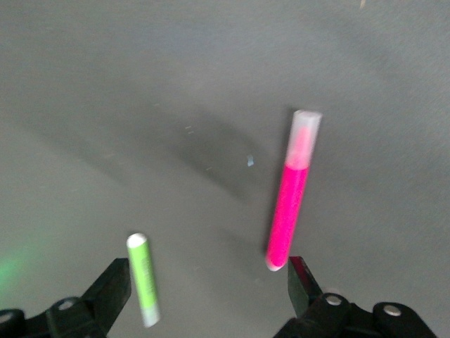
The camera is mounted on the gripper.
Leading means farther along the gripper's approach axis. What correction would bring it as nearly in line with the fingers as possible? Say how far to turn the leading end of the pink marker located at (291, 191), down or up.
Turn it up by 66°.
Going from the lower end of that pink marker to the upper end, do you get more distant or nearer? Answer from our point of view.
Nearer.
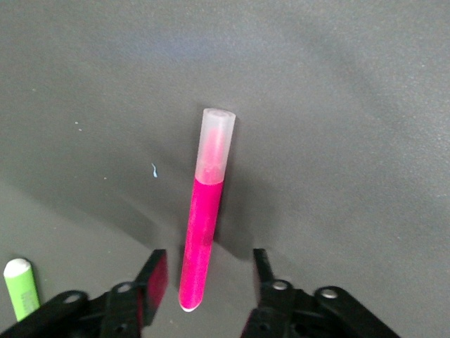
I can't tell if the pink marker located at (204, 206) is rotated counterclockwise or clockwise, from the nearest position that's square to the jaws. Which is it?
Clockwise.
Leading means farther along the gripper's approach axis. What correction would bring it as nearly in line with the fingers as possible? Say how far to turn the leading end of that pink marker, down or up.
Turn it up by 73°.
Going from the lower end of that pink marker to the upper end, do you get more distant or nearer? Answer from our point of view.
Nearer.
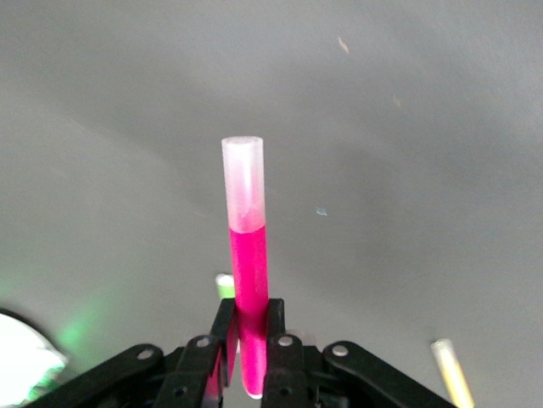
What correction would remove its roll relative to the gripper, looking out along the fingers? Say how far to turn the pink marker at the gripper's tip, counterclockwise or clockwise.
0°.
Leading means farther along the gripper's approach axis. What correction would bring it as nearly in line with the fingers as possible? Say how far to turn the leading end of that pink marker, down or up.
Turn it up by 72°.
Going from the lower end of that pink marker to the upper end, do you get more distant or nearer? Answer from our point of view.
Nearer.
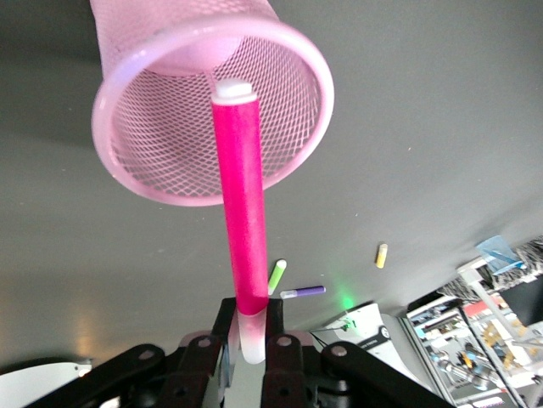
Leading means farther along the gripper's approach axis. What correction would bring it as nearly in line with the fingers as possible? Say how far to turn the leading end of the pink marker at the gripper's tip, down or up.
Turn it up by 61°.
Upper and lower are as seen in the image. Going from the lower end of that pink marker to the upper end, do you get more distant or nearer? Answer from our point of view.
Nearer.
